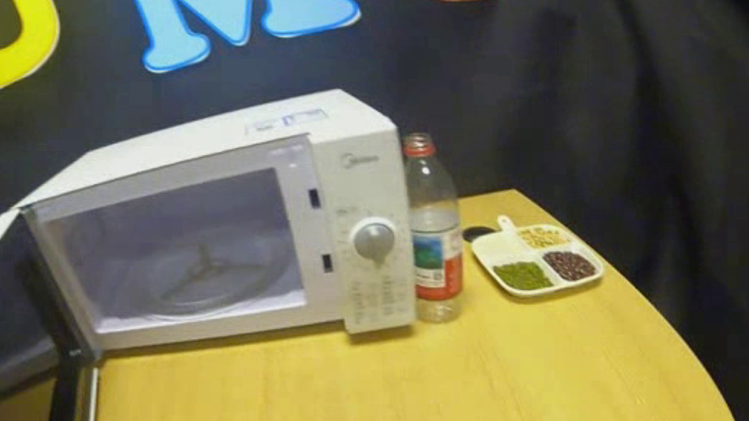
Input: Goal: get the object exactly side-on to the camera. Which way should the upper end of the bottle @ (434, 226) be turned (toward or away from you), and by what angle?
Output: Turn it away from me by 17°.
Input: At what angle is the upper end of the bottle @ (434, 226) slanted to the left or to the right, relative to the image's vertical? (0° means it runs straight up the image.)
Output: To the left by 7°.
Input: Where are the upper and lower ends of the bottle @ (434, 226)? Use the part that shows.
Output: (418, 132) and (440, 321)
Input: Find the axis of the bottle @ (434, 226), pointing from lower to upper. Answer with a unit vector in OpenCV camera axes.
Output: (-0.14, -0.96, -0.24)
